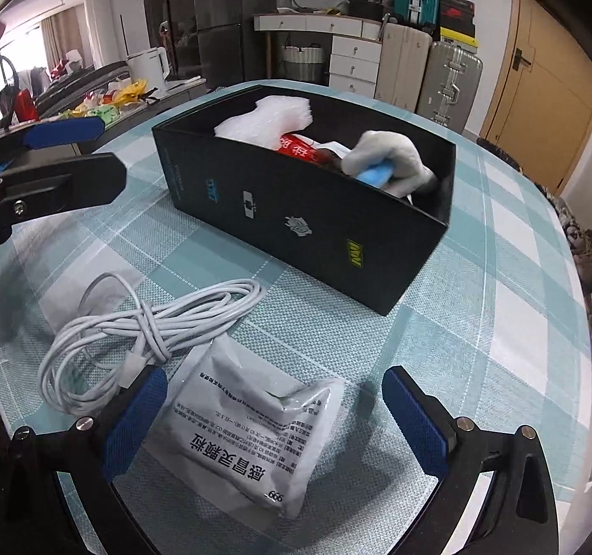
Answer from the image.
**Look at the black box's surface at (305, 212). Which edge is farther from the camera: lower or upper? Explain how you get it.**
Normal (right, down, forward): x=-0.47, y=0.69, z=-0.55
Result: the lower edge

